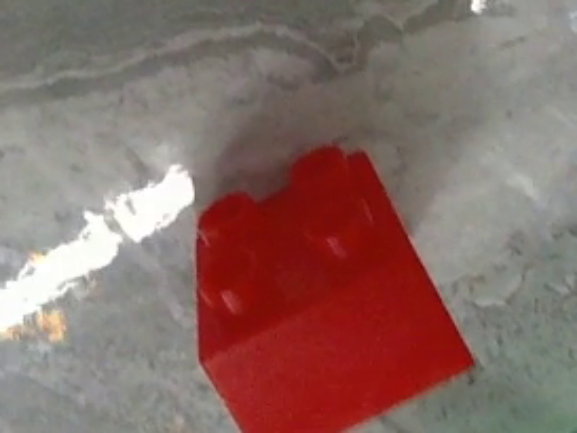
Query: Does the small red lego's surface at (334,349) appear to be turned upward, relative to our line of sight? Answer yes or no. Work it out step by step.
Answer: Normal (right, down, forward): x=0.11, y=0.47, z=-0.88
Result: No.
